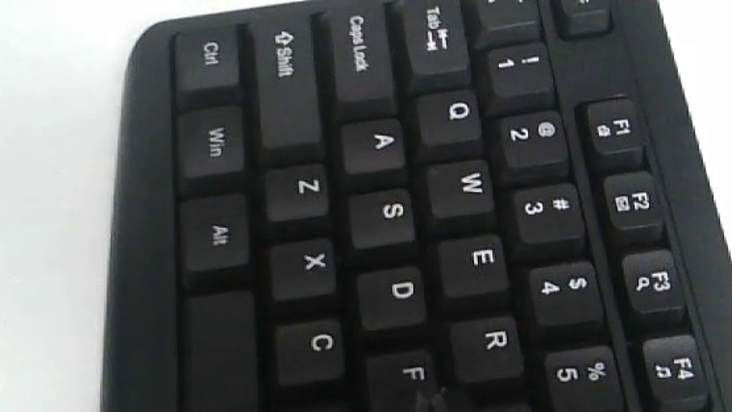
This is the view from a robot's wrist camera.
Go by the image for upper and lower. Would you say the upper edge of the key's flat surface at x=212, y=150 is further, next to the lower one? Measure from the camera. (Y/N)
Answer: Y
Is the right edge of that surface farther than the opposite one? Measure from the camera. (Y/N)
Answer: N
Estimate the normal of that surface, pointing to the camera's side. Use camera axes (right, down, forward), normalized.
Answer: (-0.21, -0.39, -0.90)
